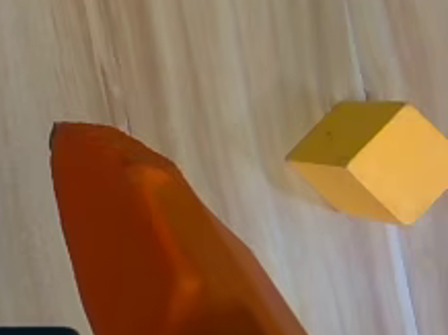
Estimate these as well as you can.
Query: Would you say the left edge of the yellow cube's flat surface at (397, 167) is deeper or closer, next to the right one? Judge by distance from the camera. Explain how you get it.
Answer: Normal (right, down, forward): x=0.47, y=0.10, z=-0.88
Result: Closer
